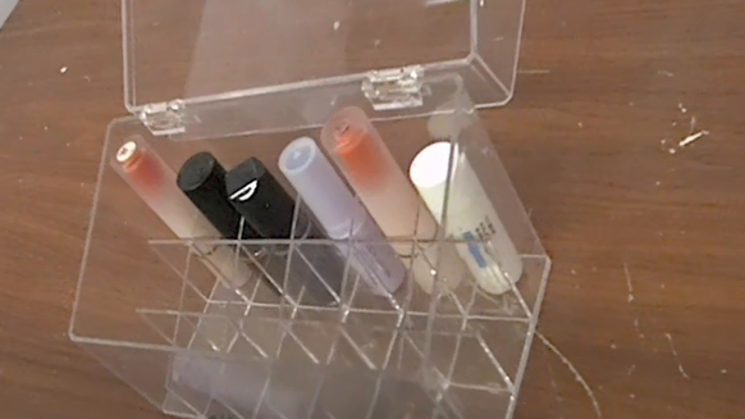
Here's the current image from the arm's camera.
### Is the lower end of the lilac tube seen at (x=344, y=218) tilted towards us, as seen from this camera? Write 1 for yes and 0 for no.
0

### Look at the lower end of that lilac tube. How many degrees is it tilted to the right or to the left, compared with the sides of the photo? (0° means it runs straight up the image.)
38 degrees right

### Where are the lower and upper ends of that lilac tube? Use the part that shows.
(x=401, y=291) and (x=287, y=145)

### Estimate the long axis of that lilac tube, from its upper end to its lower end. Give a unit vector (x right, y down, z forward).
[0.56, 0.69, 0.45]

